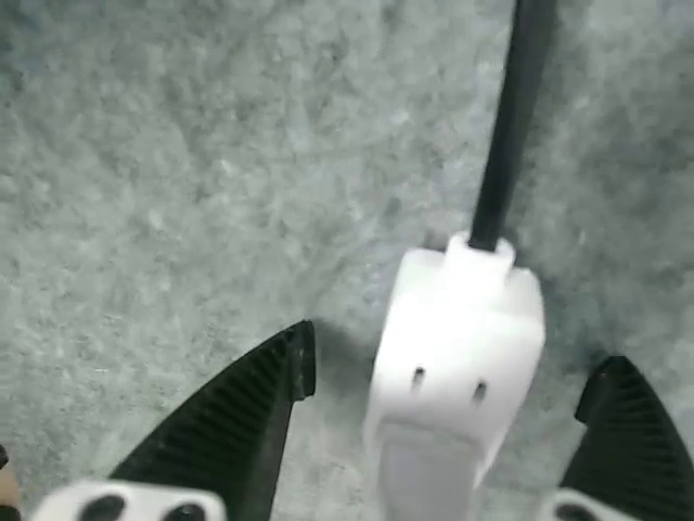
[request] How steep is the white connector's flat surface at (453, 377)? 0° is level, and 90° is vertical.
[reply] 5°
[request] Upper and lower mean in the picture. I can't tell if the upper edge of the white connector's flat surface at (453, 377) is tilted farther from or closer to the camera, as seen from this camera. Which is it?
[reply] closer
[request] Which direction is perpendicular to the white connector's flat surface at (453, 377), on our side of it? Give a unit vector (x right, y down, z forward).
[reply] x=-0.22, y=0.42, z=-0.88
